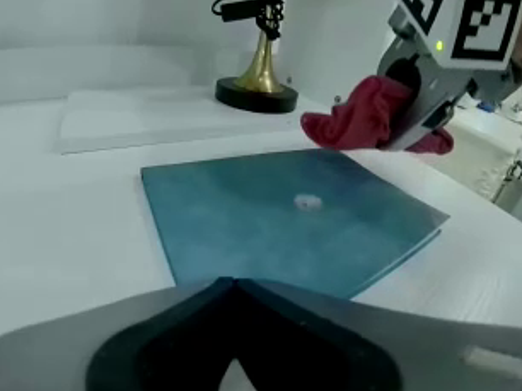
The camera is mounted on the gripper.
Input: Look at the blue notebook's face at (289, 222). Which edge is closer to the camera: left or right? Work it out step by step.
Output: Normal (right, down, forward): [0.18, -0.80, -0.57]
Result: Left
